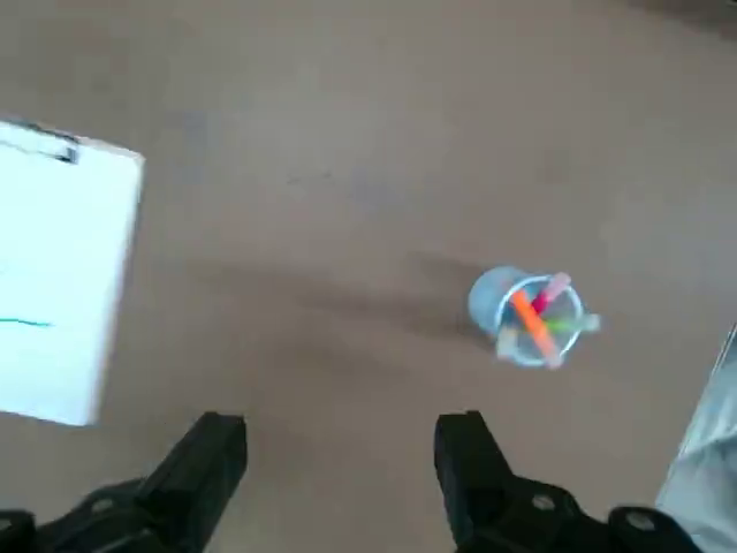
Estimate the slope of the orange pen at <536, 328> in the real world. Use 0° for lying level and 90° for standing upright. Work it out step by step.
Ends: upper <515, 292>; lower <558, 366>
Axis, lower to upper (right, down, forward): [-0.48, -0.87, 0.14]
Up: [0.10, 0.15, -0.98]
Result: 19°.
